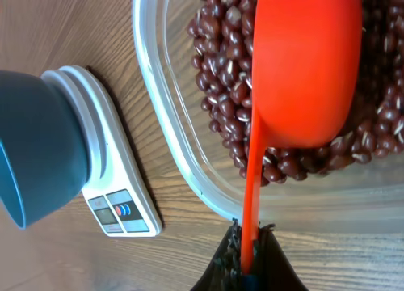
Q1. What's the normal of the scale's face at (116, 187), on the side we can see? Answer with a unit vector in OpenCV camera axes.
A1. [-0.70, 0.32, -0.64]

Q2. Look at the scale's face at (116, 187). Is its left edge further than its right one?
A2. yep

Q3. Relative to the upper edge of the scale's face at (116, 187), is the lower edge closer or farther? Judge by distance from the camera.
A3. farther

